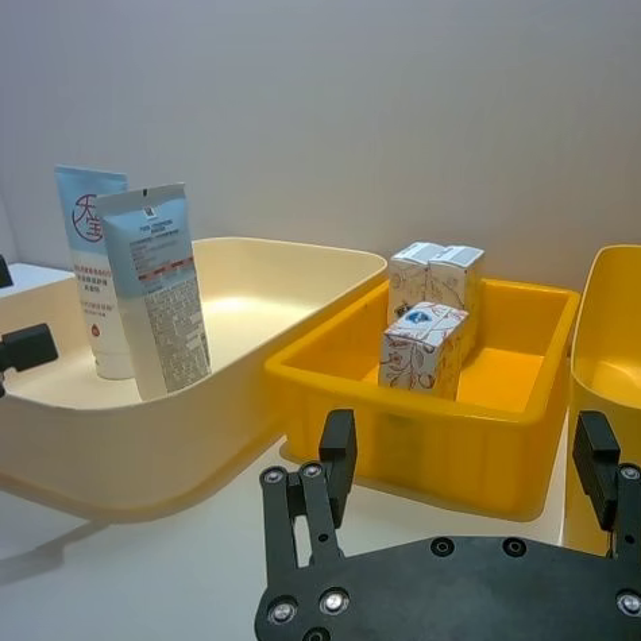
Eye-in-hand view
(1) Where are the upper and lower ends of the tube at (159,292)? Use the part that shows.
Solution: (139,187) and (178,392)
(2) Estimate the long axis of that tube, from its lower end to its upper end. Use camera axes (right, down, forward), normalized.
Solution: [-0.10, -0.96, -0.26]
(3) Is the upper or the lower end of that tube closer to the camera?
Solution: the upper end
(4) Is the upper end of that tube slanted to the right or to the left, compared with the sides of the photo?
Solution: to the left
